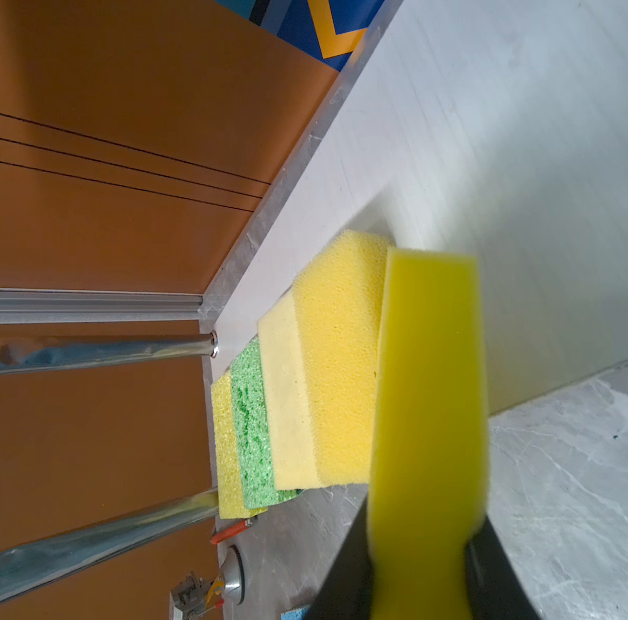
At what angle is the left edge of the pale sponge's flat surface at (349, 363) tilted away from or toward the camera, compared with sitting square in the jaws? 46° away.
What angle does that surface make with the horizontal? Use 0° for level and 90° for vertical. 1°.
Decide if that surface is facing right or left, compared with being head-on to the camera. Left.
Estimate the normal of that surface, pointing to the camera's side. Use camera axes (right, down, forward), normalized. [-0.89, 0.01, -0.46]
